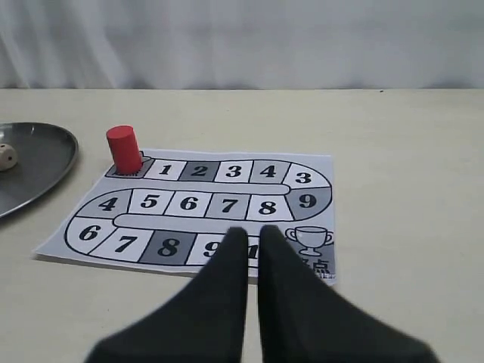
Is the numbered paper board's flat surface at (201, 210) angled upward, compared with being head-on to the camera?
yes
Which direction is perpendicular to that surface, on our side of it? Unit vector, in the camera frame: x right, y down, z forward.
(-0.06, -0.80, -0.59)
